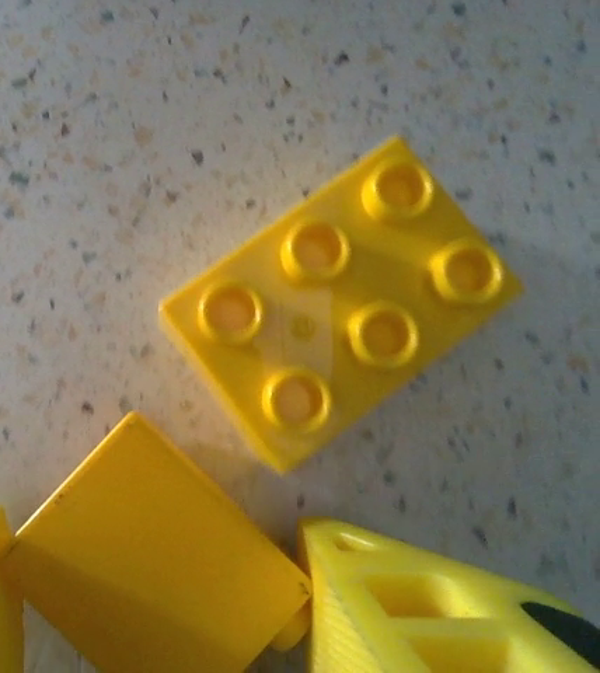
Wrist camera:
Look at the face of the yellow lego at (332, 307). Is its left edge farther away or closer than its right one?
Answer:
closer
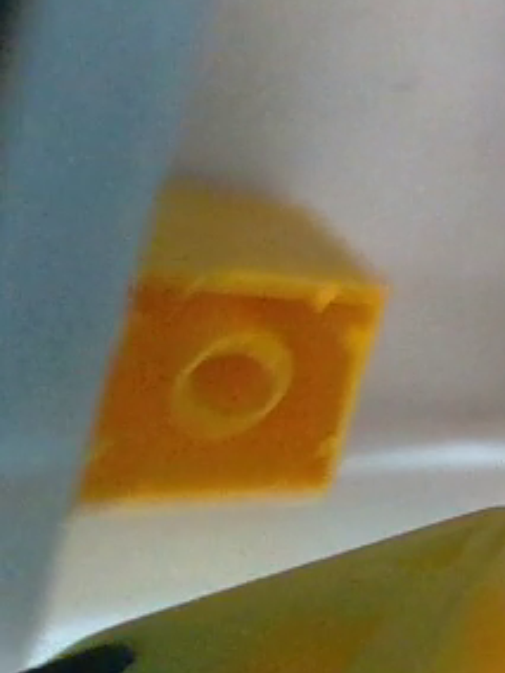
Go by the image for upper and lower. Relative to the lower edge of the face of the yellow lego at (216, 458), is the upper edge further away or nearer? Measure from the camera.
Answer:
nearer
